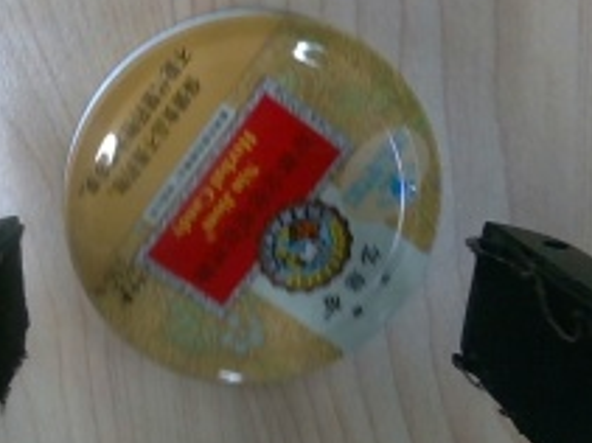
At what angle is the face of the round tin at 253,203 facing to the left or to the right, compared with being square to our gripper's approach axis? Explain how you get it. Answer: Normal (right, down, forward): [0.26, 0.28, -0.93]
Fingers: [-0.18, -0.30, 0.94]
Result: 5 deg right
